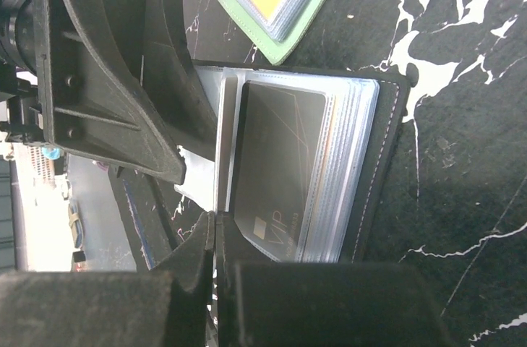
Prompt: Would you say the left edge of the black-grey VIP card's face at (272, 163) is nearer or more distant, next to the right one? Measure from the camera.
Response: more distant

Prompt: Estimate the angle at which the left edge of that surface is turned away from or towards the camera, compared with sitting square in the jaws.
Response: away by 52°

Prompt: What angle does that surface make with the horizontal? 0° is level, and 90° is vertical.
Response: 6°

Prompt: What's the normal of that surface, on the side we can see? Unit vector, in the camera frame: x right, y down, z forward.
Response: (-0.70, 0.12, -0.71)

